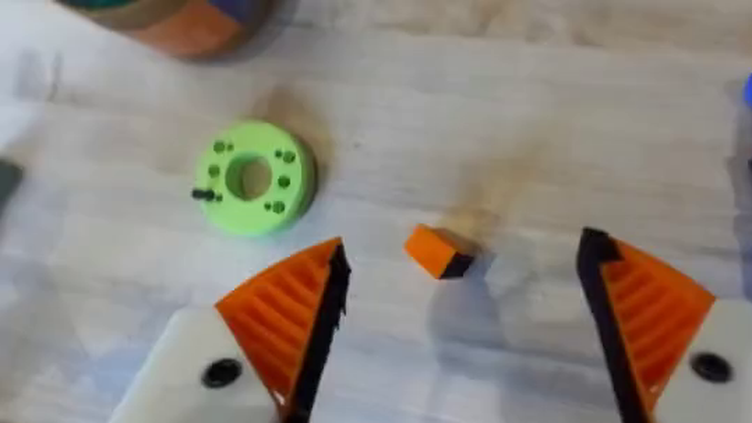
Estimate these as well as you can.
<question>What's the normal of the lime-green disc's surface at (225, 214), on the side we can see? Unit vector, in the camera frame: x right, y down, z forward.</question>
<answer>x=-0.30, y=-0.18, z=-0.94</answer>
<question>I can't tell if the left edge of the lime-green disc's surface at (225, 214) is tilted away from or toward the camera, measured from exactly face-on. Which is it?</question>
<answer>Away.</answer>
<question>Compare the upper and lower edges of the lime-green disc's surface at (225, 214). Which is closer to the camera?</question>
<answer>Lower.</answer>
